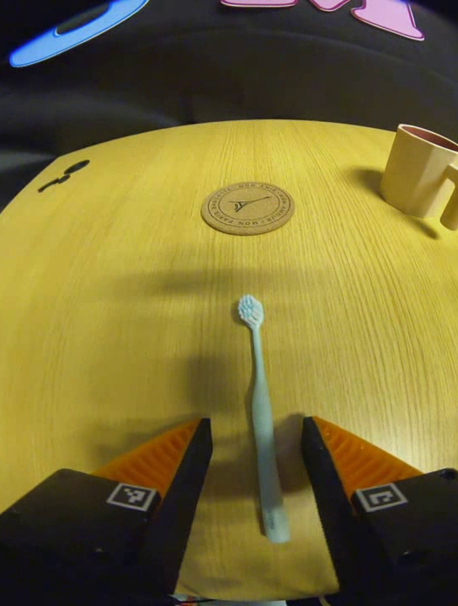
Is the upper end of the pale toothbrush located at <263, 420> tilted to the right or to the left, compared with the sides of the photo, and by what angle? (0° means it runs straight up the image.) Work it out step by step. Ends: upper <251, 293>; lower <275, 543>
Result: left by 5 degrees
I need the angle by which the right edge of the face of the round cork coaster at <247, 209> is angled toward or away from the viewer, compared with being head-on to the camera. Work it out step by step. Normal (right, down, forward): x=-0.10, y=-0.51, z=-0.86
Result: toward by 3 degrees
